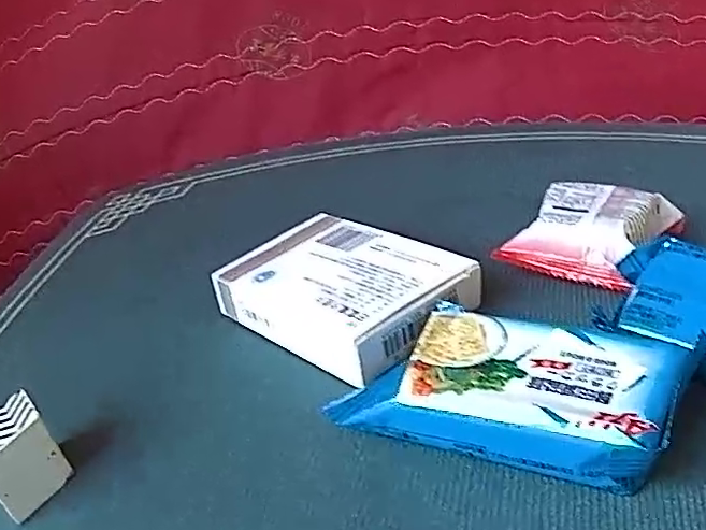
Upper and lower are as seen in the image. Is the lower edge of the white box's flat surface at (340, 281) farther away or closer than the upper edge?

Closer.

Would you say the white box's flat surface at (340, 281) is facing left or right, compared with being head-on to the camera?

Left.

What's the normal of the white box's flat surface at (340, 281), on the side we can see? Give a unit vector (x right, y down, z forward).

x=-0.20, y=-0.87, z=-0.44

